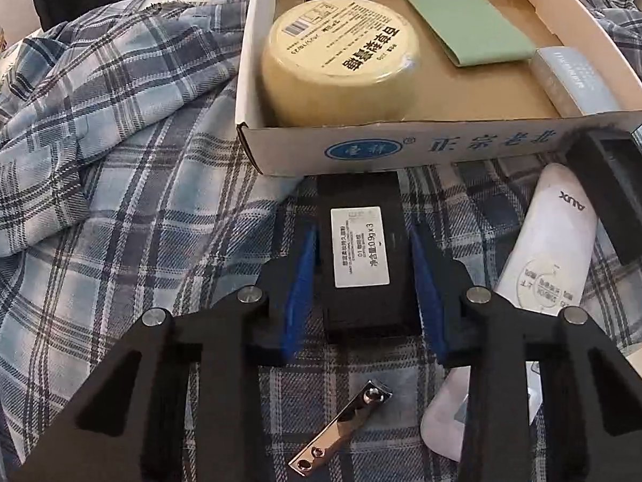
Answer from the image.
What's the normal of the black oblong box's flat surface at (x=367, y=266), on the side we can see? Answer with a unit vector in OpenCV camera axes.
[-0.10, -0.36, -0.93]
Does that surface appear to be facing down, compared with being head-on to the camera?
no
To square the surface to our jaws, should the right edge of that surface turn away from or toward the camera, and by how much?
0 deg
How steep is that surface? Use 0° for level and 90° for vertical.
3 deg
